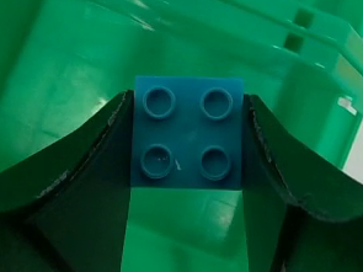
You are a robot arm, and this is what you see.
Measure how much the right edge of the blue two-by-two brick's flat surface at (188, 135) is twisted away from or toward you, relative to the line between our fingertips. 1° away
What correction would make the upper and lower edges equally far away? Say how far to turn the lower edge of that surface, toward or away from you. 0°
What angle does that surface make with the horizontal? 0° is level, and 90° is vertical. 9°
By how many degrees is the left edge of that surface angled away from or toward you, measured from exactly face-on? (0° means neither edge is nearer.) 1° away
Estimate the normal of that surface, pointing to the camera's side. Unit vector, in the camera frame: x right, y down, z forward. (-0.04, 0.00, -1.00)
